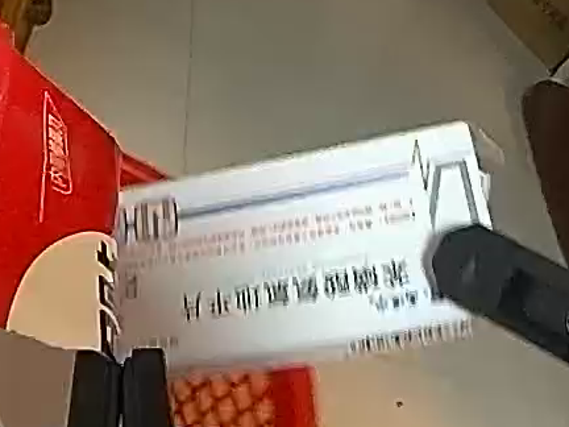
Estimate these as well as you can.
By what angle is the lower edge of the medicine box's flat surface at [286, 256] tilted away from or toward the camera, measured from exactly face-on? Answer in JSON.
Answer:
{"direction": "toward", "degrees": 3}
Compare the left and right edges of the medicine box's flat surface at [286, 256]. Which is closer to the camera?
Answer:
Right
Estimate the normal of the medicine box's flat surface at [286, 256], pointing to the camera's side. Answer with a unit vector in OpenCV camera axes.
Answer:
x=-0.24, y=-0.10, z=-0.97
